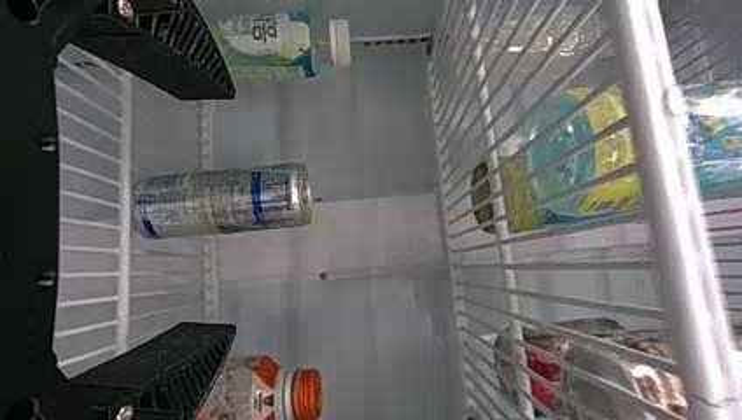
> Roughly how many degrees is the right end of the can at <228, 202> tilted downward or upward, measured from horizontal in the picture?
5° up.
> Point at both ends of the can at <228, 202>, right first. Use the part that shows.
<311, 194> and <132, 211>
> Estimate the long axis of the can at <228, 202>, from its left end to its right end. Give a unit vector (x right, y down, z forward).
x=0.99, y=-0.10, z=0.04
